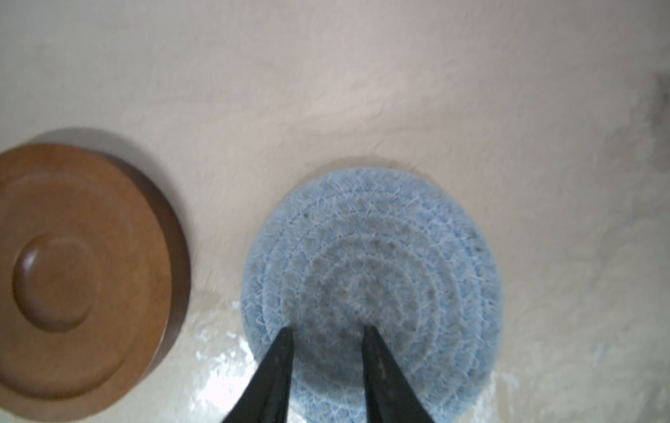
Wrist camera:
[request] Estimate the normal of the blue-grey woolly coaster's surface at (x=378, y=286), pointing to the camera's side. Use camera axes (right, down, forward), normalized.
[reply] [-0.02, 0.05, -1.00]
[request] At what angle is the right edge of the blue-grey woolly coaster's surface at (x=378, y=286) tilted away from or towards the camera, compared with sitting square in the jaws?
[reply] 2° towards
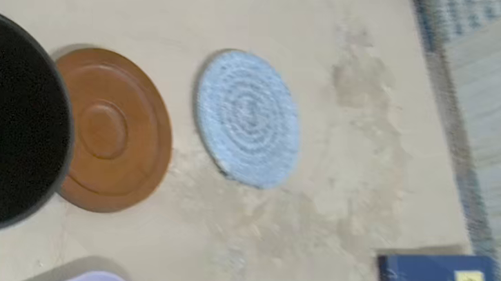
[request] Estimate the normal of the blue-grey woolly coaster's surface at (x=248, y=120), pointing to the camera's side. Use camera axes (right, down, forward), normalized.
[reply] [0.68, -0.34, -0.65]
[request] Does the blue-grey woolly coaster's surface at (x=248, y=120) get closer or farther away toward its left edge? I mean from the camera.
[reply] closer
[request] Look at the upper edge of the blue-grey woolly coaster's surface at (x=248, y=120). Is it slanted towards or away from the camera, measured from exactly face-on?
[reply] away
